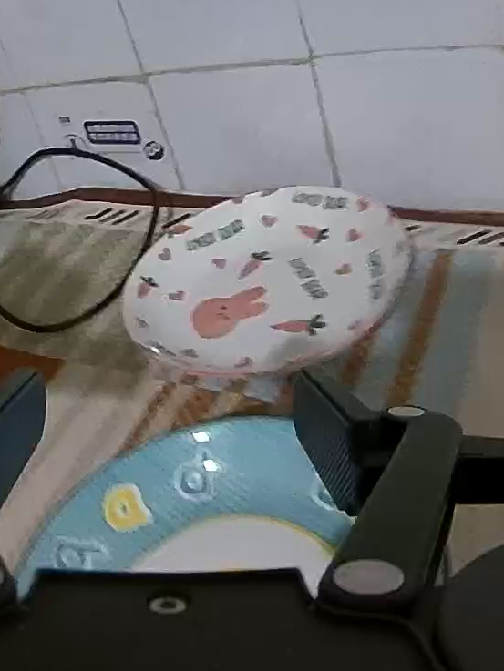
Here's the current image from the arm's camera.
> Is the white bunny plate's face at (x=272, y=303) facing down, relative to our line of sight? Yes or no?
No.
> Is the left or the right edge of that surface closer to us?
Right.
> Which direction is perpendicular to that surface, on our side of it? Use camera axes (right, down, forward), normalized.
x=-0.24, y=-0.70, z=-0.68
